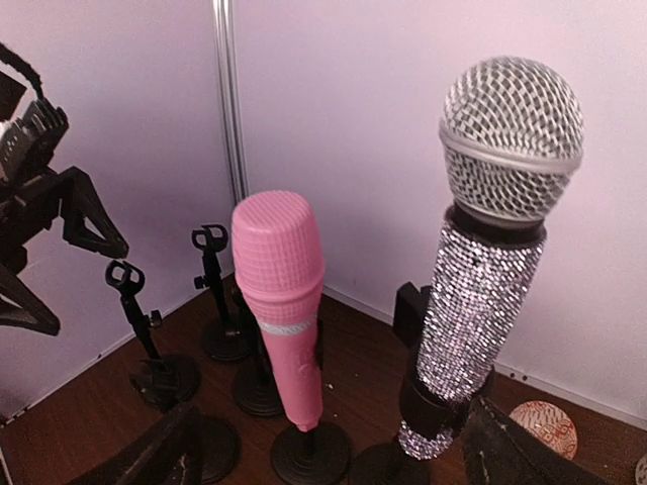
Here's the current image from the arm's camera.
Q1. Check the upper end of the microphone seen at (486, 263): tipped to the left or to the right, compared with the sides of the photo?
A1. To the right.

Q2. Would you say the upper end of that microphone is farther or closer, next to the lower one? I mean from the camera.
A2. Closer.

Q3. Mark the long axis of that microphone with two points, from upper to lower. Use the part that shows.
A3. (526, 59) and (409, 456)

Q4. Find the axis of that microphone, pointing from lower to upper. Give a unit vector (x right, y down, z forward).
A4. x=-0.03, y=-0.83, z=-0.56

